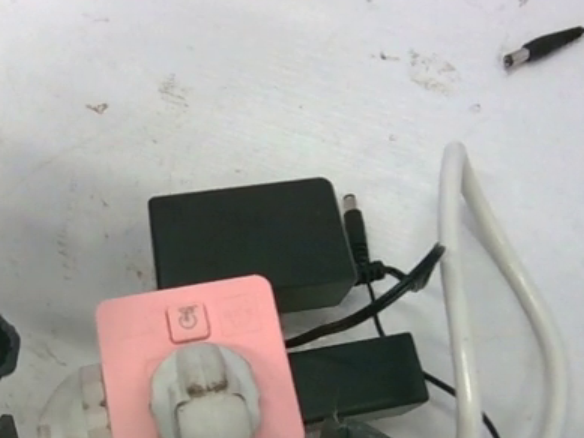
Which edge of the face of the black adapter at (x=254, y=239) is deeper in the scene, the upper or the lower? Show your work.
Normal (right, down, forward): [0.13, -0.52, -0.85]
Result: upper
